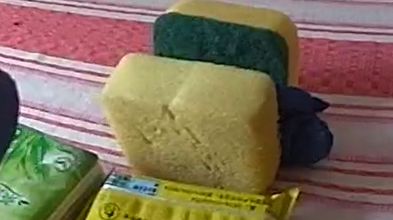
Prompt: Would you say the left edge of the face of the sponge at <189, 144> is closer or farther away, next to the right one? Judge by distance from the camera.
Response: Farther away

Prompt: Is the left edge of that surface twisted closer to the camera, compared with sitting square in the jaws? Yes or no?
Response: No

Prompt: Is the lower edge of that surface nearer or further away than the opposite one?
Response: Further away

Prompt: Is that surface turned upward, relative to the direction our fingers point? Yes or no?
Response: No

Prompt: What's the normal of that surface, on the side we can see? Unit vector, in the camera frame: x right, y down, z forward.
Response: x=-0.44, y=0.65, z=-0.62

